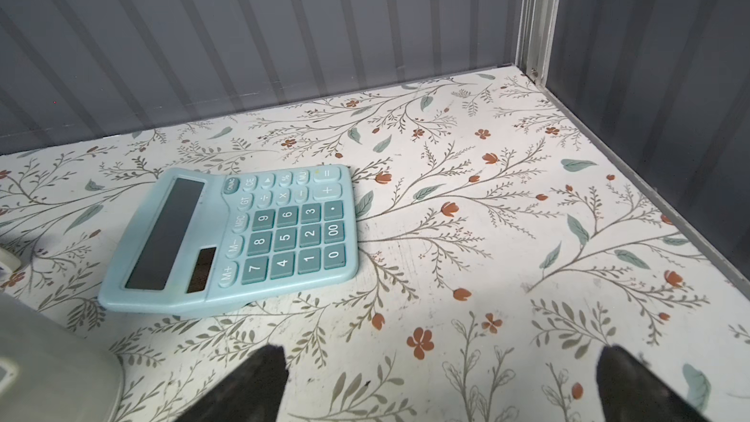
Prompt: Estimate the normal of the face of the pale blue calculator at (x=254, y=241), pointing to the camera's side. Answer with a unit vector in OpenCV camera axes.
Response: x=-0.06, y=-0.69, z=-0.72

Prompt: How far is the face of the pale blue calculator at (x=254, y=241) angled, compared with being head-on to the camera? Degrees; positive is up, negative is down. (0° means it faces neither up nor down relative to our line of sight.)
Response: 42

